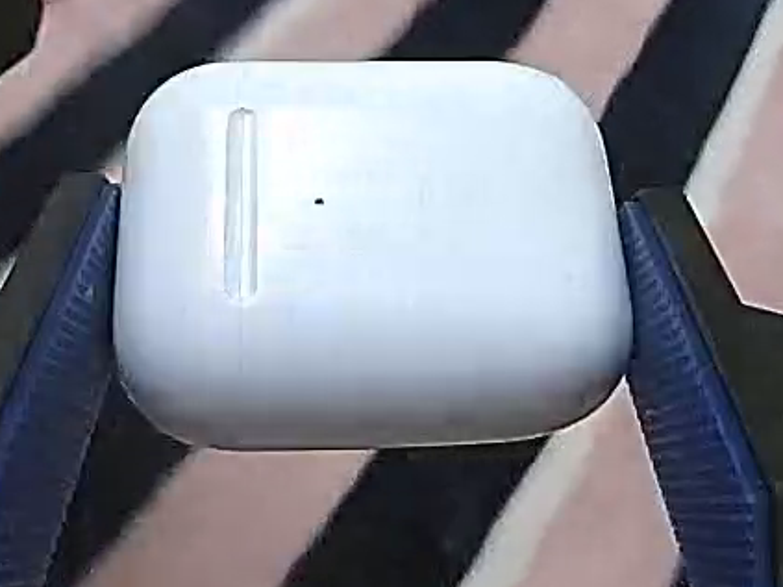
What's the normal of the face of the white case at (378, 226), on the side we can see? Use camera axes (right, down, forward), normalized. x=0.05, y=-0.39, z=-0.92
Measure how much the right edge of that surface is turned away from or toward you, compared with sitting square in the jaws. 1 degree away from me
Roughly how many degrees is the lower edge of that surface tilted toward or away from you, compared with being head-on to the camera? 26 degrees toward me
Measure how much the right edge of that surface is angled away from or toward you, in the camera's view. 2 degrees away from me
